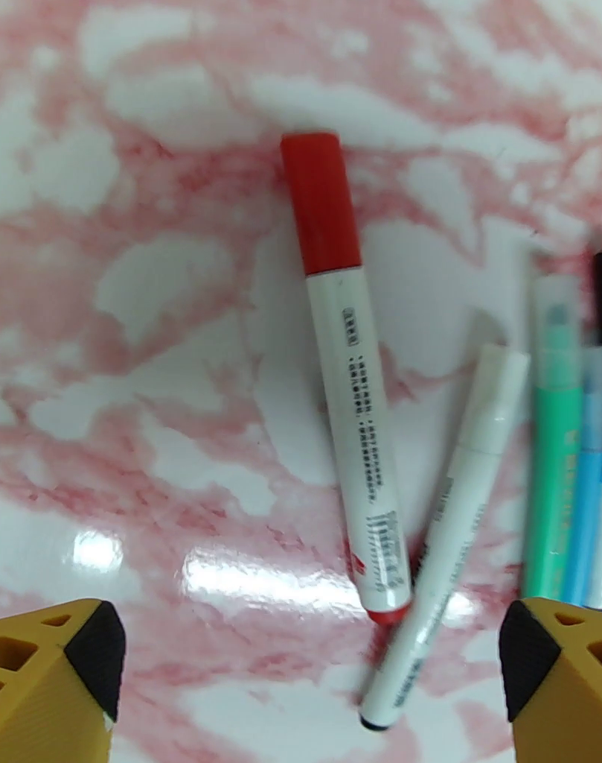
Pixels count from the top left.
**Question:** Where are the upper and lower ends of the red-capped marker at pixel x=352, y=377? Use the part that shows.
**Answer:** x=308, y=131 and x=387, y=624

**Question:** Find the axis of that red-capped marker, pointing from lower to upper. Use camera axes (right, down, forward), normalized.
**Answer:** [-0.17, -0.97, -0.15]

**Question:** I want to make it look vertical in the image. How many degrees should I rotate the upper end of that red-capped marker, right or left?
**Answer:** Turn it 9° right.

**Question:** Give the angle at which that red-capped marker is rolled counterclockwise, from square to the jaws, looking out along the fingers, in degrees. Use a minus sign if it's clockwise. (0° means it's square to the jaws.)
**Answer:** 11

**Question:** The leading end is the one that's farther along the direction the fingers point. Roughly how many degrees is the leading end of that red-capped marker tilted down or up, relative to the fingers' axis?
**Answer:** 72° up.

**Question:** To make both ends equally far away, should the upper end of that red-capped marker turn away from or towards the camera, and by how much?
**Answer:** Turn it 12° away from the camera.

